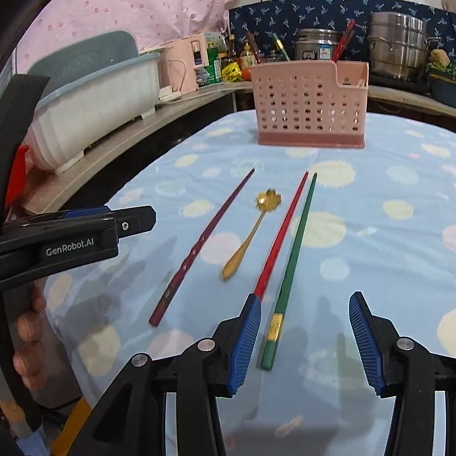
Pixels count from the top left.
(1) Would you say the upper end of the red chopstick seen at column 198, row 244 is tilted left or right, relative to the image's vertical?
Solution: right
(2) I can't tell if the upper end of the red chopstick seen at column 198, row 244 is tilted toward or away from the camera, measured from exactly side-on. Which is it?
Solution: away from the camera
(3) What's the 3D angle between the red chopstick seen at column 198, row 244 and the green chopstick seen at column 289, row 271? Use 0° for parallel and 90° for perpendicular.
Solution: 2 degrees
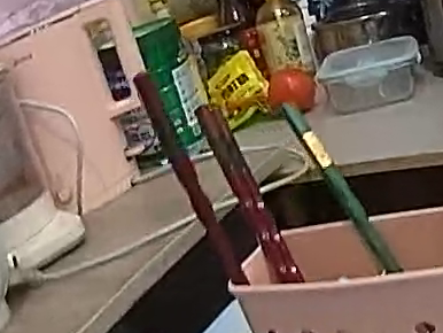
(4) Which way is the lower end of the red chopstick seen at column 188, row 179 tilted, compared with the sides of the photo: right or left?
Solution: right
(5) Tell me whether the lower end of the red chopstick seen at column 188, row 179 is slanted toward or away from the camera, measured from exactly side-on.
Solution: away from the camera
